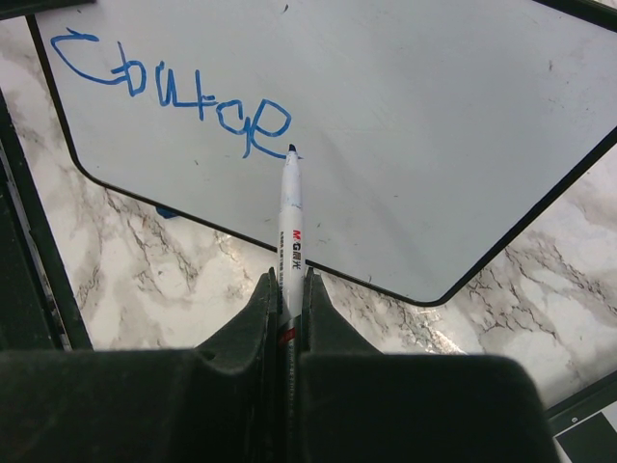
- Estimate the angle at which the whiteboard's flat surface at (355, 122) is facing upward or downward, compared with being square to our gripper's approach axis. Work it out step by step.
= Normal (right, down, forward): (-0.29, 0.71, -0.64)
Fingers: (0.00, -0.76, 0.65)
Result: Up by 2°
